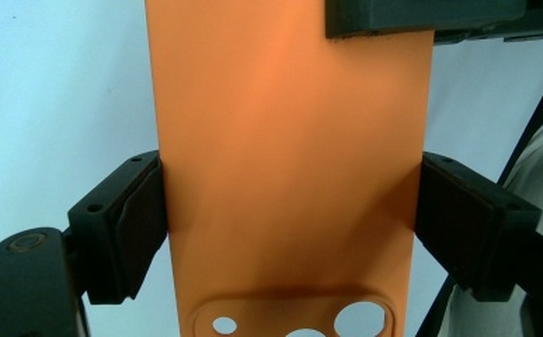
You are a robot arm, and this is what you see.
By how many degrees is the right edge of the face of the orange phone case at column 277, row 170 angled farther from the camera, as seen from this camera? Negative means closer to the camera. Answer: 3
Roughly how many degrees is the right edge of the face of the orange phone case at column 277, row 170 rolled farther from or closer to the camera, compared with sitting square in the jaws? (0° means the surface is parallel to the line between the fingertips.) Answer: Farther from the camera by 1°
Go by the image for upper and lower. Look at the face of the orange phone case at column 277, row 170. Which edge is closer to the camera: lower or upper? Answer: The upper edge
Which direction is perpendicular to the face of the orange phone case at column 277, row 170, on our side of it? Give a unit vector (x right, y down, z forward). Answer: (0.03, 0.23, -0.97)
